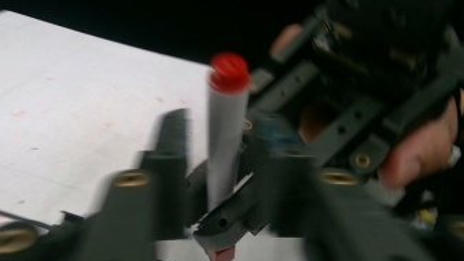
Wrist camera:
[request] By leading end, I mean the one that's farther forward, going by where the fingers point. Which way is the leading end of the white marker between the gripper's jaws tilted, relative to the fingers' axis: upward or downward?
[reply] Downward.
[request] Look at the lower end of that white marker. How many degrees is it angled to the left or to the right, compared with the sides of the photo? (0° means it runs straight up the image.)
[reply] 5 degrees to the left.
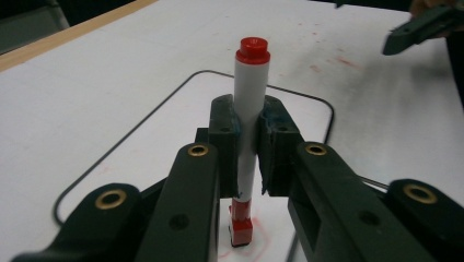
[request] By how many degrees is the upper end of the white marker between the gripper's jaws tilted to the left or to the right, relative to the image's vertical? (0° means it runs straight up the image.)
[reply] 3 degrees to the right.
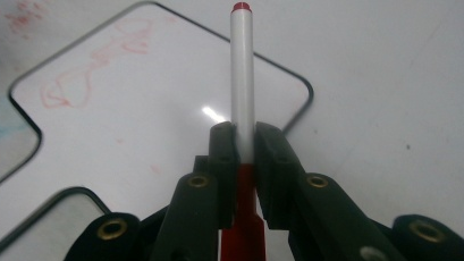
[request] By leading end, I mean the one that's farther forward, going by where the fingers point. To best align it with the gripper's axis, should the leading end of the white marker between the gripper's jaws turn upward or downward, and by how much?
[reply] Turn it 66 degrees downward.
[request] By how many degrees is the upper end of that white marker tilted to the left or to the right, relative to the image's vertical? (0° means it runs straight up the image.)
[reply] 1 degree to the left.
